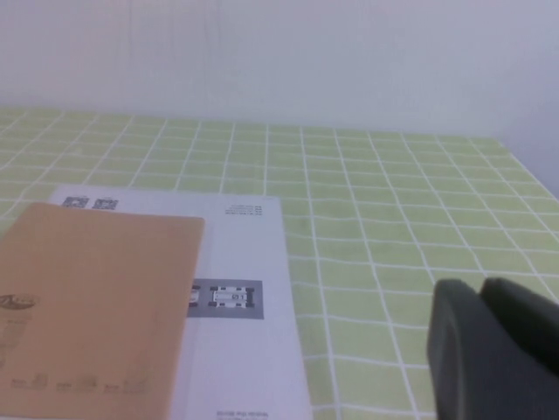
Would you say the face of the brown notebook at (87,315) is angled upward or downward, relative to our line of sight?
up
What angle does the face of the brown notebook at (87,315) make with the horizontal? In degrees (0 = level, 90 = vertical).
2°
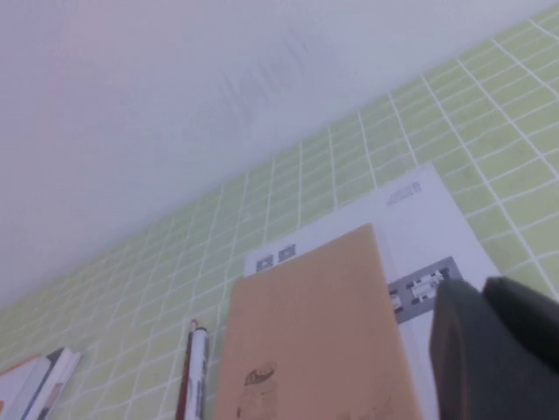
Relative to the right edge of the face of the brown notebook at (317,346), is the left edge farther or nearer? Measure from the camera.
farther
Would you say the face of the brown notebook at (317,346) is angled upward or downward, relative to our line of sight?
up
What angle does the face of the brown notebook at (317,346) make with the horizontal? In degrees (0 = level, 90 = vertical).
3°
